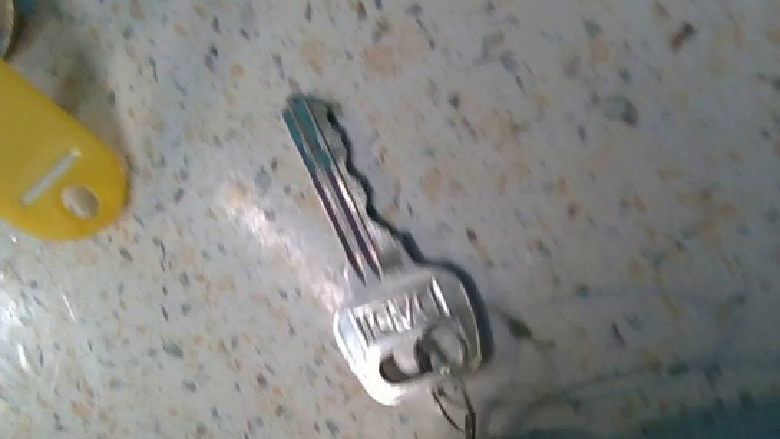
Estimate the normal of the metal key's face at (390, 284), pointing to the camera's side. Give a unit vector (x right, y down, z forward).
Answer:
[-0.36, 0.11, -0.93]
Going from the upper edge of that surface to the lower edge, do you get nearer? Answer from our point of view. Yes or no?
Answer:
No
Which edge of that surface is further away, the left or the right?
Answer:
The left edge
